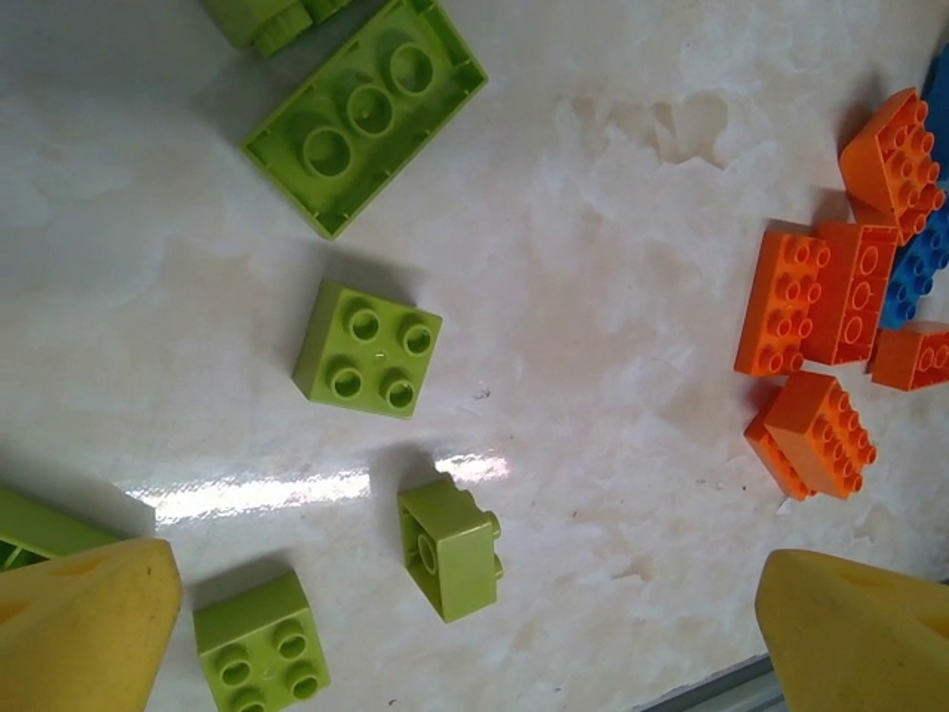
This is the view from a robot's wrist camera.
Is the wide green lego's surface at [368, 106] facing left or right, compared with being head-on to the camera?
Right.
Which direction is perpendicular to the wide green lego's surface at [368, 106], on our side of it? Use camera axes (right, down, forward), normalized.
(0.44, 0.21, -0.87)
